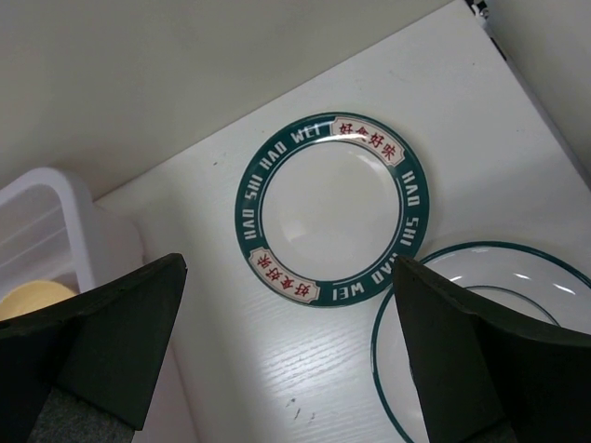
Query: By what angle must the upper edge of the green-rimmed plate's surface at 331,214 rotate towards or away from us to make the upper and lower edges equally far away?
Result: Turn it 11 degrees towards us.
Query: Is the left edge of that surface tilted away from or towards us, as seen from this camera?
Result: Away from us.
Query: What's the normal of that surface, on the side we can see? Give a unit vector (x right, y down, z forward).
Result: [-0.33, -0.17, -0.93]
